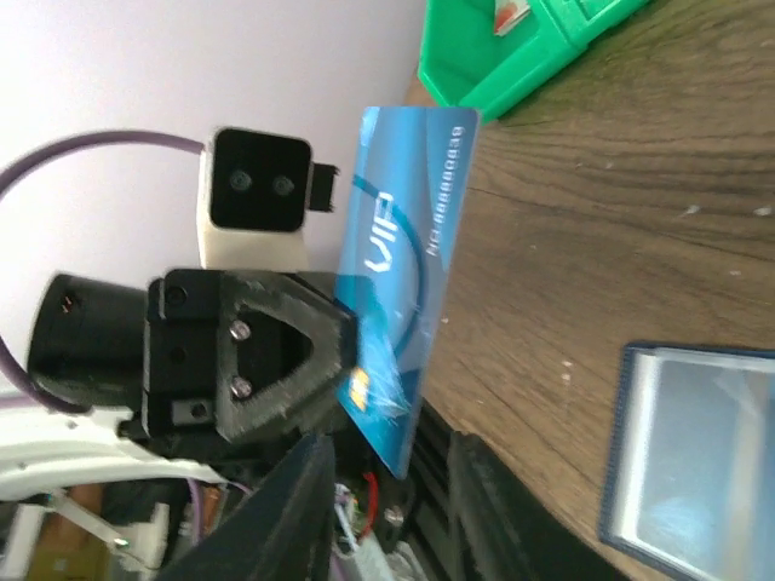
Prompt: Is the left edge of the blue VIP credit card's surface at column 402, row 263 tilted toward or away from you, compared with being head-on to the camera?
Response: Away from me.

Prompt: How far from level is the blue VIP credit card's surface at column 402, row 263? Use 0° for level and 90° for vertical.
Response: 15 degrees.

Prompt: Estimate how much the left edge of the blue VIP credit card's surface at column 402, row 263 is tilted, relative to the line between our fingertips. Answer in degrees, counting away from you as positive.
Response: 60

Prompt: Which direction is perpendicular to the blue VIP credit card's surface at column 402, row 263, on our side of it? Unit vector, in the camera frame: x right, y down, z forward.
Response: [-0.87, -0.02, -0.49]

